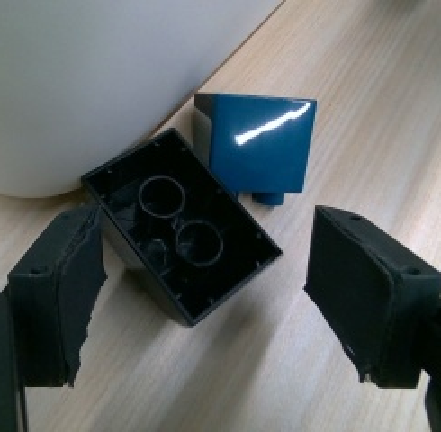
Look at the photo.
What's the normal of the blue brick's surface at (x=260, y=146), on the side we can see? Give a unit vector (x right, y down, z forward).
(0.28, 0.31, -0.91)
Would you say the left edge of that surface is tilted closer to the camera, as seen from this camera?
Yes.
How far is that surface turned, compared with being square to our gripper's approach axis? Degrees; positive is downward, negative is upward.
1
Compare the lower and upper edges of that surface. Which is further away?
Lower.
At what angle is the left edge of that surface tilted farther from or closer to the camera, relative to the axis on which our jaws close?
Closer by 10°.
